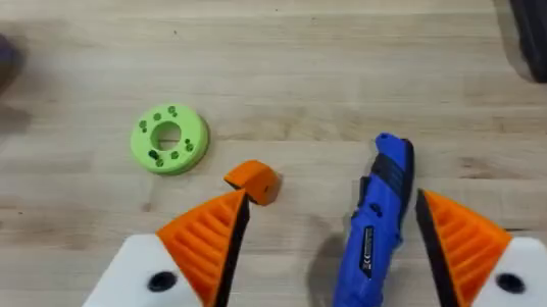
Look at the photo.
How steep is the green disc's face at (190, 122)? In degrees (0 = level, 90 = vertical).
0°

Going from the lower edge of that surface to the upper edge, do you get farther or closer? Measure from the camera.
farther

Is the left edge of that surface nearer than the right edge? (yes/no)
no

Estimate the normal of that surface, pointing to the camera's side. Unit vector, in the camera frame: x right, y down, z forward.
[-0.21, -0.34, -0.92]

